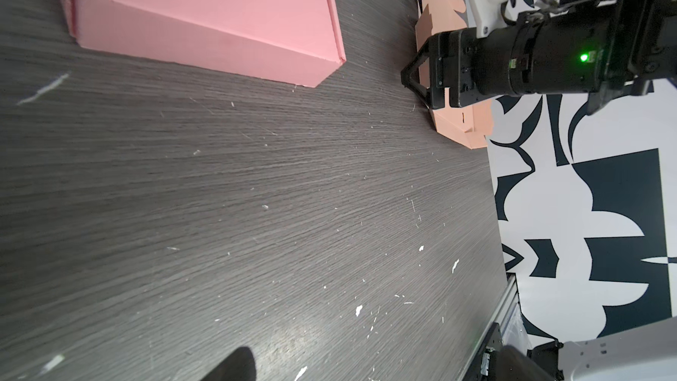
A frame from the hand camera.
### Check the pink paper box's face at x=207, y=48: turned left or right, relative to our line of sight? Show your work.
Normal (right, down, forward): x=0.24, y=0.97, z=-0.02
Result: right

